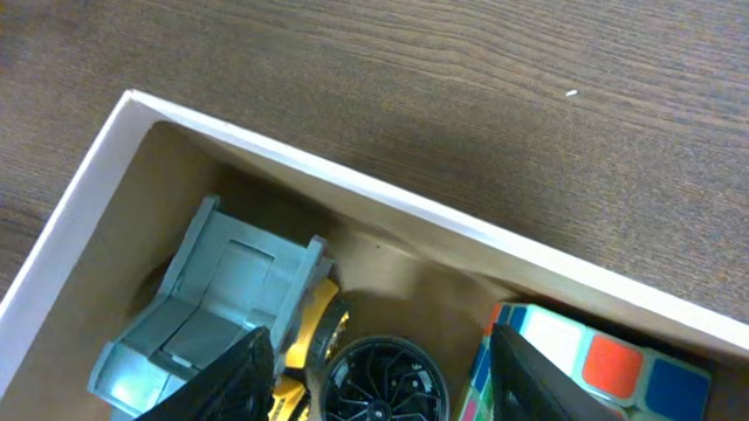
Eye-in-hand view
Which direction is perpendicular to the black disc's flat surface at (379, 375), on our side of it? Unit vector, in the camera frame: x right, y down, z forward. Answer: x=0.00, y=-0.27, z=-0.96
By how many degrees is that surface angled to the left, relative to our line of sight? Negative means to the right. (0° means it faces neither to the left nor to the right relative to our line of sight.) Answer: -1
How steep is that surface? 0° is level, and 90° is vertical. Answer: 6 degrees
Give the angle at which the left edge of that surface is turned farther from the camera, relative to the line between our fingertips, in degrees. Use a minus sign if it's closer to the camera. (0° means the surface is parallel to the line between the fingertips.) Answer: 0
